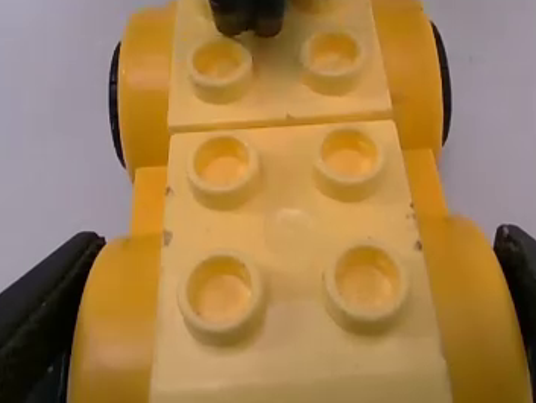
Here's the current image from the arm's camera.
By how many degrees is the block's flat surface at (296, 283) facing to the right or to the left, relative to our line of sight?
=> 1 deg to the left
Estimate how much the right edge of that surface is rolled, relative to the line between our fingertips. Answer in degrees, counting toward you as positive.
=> 1
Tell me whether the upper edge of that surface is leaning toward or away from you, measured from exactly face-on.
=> away from me
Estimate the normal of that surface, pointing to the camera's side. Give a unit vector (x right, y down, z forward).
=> (-0.06, -0.43, -0.90)
